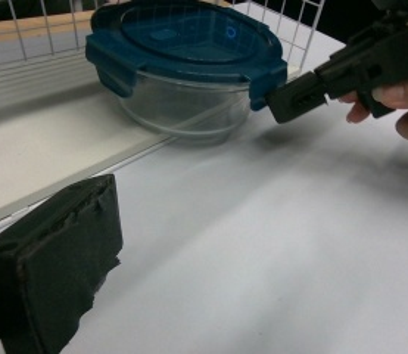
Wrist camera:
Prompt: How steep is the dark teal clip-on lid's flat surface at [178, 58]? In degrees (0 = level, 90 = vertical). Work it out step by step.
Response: Normal (right, down, forward): (0.08, -0.67, -0.73)
Up: (0.11, -0.70, -0.70)
Result: 3 degrees.

